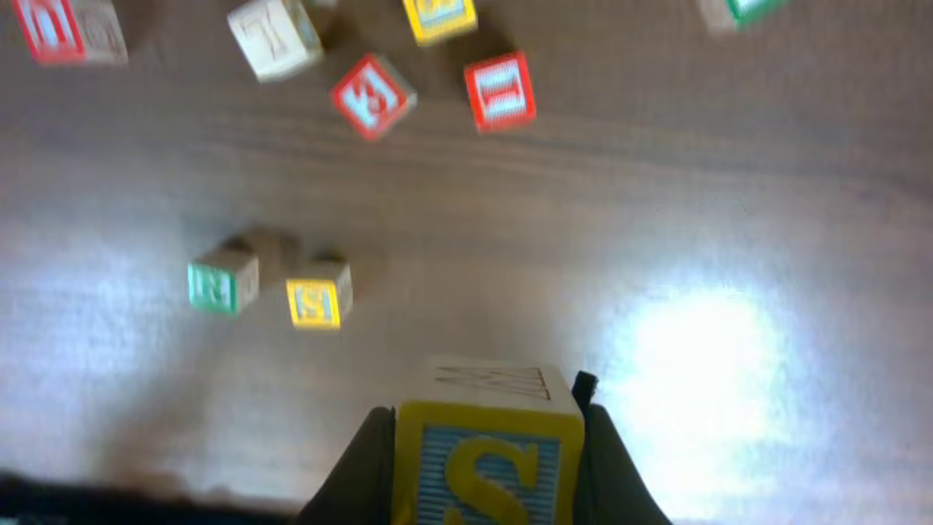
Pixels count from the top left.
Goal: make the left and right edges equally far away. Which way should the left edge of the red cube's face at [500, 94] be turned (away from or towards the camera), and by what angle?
0°

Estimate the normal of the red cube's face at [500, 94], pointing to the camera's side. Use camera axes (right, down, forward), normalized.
[-0.06, 0.41, -0.91]

